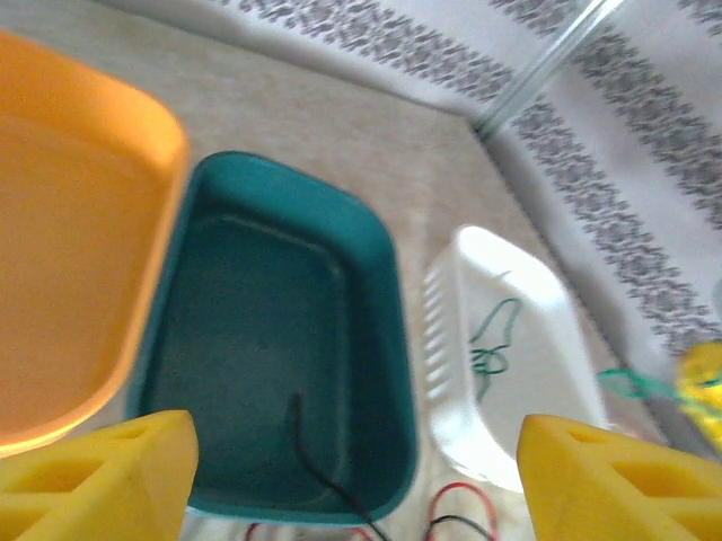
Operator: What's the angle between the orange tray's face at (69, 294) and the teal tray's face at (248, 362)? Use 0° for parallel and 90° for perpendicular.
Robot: 1 degree
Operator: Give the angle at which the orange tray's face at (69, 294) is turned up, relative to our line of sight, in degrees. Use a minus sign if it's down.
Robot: 30
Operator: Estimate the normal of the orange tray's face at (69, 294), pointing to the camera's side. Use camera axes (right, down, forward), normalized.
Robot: (0.52, -0.54, -0.67)
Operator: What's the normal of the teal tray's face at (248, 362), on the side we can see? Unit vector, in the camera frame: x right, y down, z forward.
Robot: (0.53, -0.54, -0.66)
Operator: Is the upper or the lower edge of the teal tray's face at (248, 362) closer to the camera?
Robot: Lower
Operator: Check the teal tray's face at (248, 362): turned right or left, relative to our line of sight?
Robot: Right
